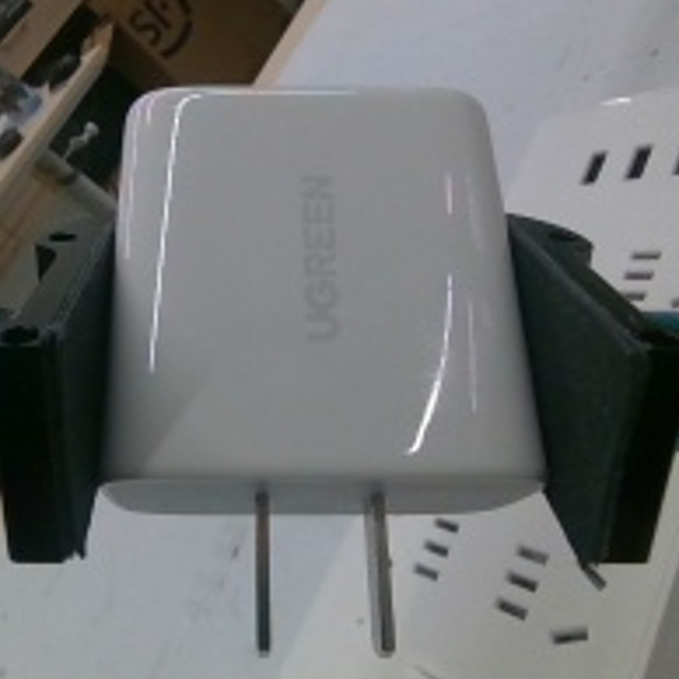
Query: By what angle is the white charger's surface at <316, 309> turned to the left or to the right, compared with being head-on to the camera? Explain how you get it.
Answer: Normal (right, down, forward): x=0.08, y=-0.32, z=-0.94
Result: right by 3 degrees
